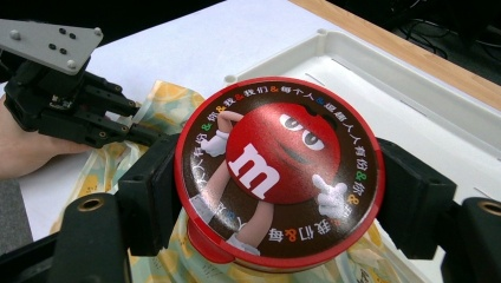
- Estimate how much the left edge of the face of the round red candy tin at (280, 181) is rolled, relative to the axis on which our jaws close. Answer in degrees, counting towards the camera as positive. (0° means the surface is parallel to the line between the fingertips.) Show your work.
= Normal (right, down, forward): [0.01, -0.49, -0.87]
Line between the fingertips: [1.00, 0.01, 0.01]
Result: 0
